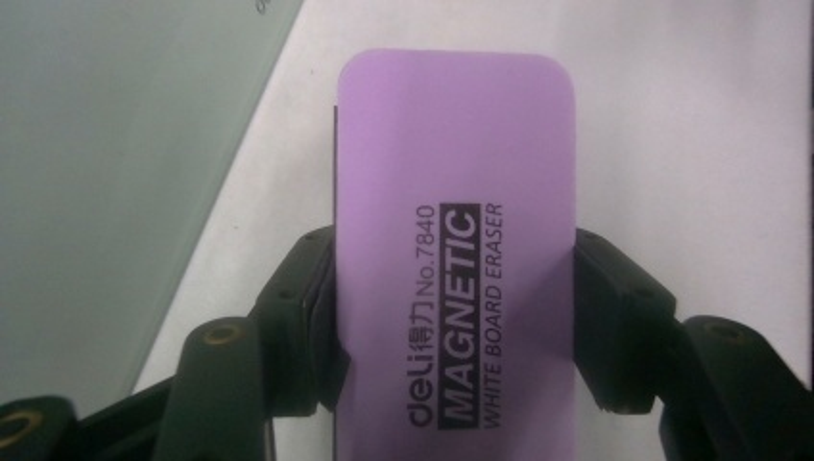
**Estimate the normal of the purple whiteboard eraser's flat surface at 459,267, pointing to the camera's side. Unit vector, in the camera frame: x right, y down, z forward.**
[0.07, -0.06, -1.00]

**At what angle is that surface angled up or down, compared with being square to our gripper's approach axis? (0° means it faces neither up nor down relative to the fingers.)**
Up by 21 degrees

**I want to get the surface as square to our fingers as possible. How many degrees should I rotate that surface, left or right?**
Turn it left by 4 degrees

